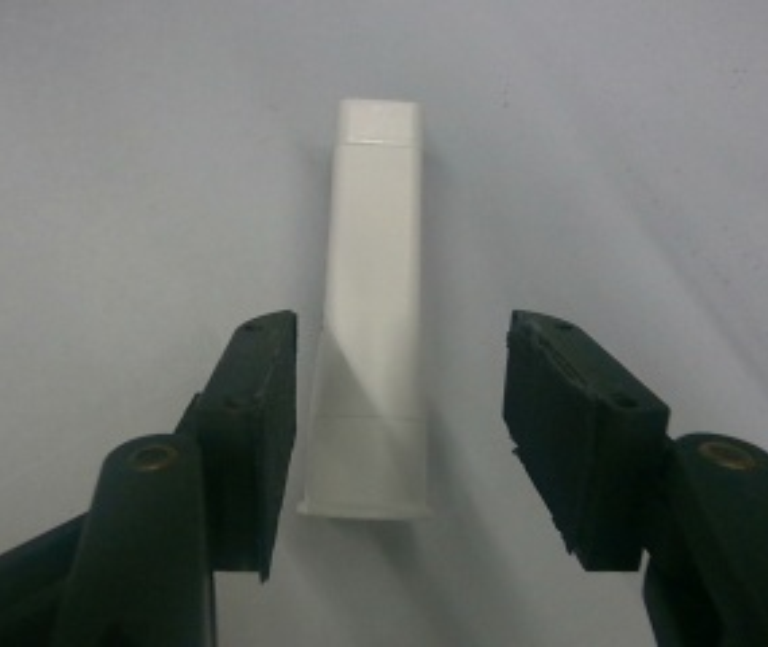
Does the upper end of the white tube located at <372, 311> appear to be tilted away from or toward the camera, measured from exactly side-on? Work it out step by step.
Ends: upper <380, 101>; lower <364, 518>
Axis, lower to upper (right, down, forward): x=0.03, y=-0.96, z=0.29
Result: away

